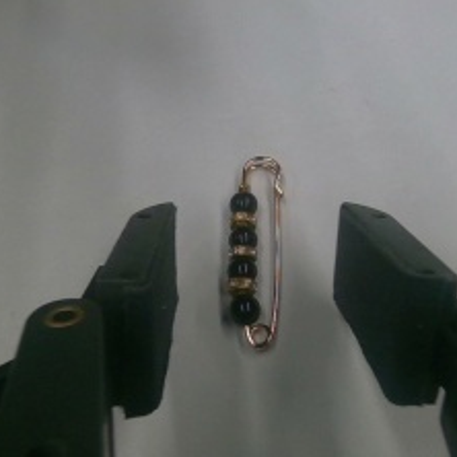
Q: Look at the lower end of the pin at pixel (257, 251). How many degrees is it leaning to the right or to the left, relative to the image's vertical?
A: 3 degrees to the left.
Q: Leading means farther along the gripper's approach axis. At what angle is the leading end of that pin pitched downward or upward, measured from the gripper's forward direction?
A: 40 degrees upward.
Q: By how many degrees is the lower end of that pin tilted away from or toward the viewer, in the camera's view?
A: 28 degrees toward the viewer.
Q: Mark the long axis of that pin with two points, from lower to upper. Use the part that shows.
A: (252, 348) and (262, 157)
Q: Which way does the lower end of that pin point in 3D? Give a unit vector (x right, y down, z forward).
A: (-0.08, 0.86, -0.50)
